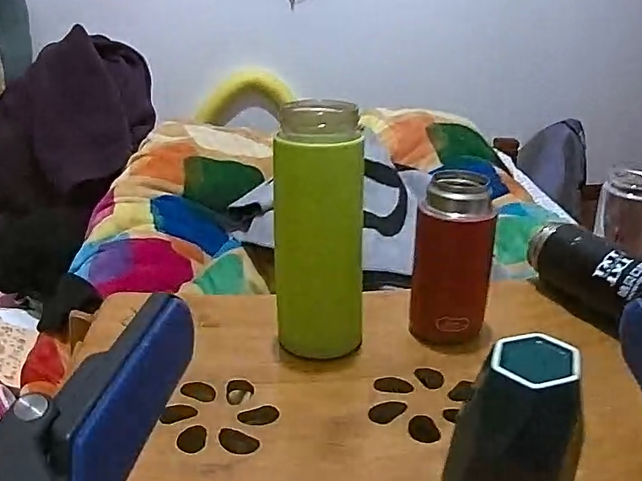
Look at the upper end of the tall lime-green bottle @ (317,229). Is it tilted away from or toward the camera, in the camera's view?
Toward.
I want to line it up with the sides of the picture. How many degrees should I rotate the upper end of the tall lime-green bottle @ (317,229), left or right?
0 degrees.
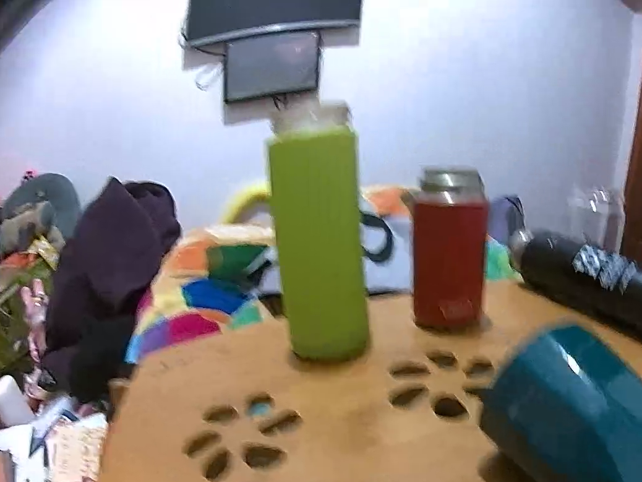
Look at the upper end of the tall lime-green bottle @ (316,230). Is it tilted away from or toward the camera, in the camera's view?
Toward.
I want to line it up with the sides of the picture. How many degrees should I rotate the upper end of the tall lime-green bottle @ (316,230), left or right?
Turn it right by 5 degrees.
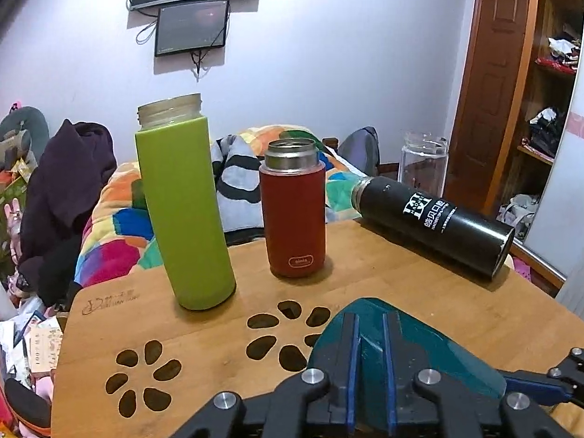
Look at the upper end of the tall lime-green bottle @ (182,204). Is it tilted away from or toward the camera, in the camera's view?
Toward.
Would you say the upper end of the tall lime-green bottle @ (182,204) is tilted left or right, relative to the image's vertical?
Left.
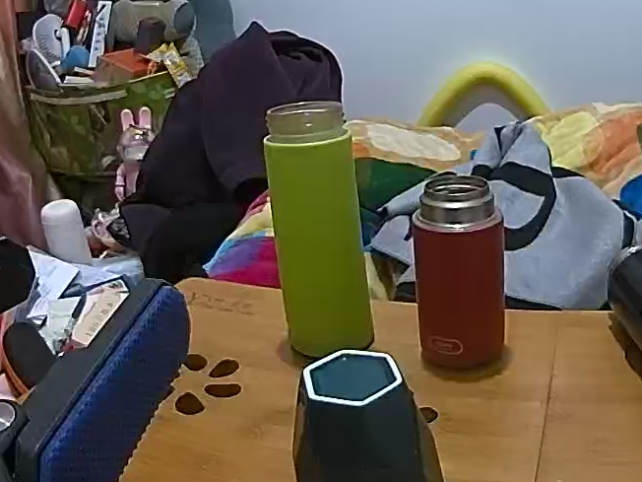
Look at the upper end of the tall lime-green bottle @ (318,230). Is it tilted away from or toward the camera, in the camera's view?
Toward.
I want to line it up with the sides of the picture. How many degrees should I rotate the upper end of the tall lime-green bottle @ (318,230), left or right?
Turn it right by 6 degrees.
